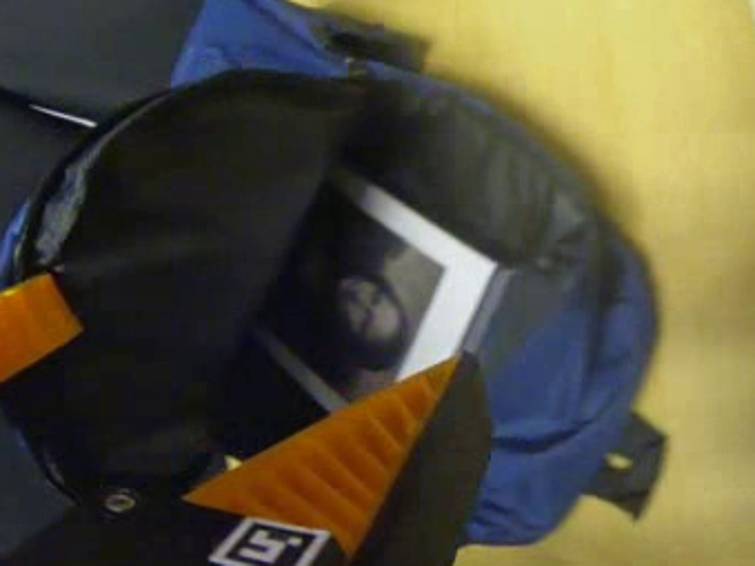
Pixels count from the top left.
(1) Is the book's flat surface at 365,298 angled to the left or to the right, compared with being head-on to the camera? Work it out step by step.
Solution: Normal (right, down, forward): x=-0.68, y=0.04, z=-0.73
Result: Left.
